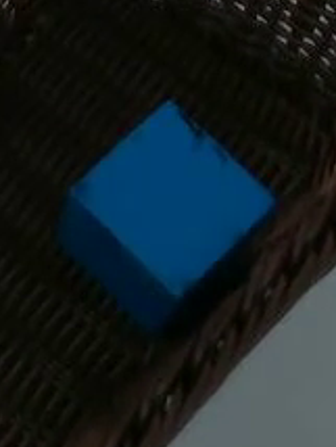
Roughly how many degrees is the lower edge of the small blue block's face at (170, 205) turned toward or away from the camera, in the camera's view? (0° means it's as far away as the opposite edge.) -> Toward the camera by 23 degrees.
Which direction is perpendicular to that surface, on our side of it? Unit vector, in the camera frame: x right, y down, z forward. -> [0.15, -0.37, -0.92]
